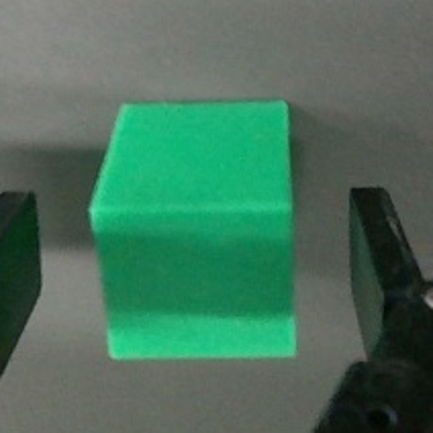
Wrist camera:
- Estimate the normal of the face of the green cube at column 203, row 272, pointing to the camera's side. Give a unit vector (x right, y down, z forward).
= (-0.04, 0.55, -0.84)
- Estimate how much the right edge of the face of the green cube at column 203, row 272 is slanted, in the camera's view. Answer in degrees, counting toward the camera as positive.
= 4
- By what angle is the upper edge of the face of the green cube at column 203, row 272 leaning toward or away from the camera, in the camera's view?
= 37 degrees toward the camera
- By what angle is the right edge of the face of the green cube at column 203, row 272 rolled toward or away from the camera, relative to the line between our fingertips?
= 1 degree toward the camera
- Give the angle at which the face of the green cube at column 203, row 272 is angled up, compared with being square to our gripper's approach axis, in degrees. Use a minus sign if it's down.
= -10
